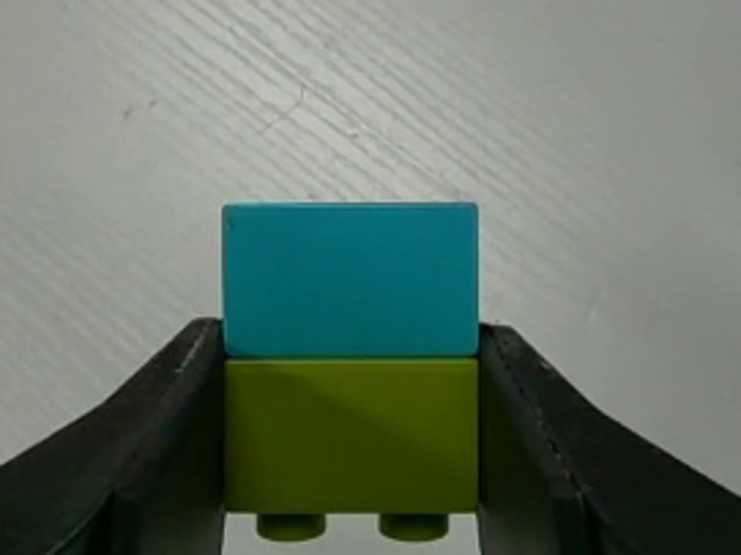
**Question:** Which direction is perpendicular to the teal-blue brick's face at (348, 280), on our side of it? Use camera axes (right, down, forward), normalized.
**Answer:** [0.01, 0.01, -1.00]

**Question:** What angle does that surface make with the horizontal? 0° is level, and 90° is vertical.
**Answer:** 15°

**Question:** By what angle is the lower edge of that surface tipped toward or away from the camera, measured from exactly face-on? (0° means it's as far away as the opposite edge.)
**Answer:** away from the camera by 1°

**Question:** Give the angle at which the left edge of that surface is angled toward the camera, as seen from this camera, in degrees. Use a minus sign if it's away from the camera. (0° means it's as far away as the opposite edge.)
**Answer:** 0

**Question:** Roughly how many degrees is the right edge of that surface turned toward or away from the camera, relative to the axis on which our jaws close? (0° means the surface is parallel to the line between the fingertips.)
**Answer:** away from the camera by 1°

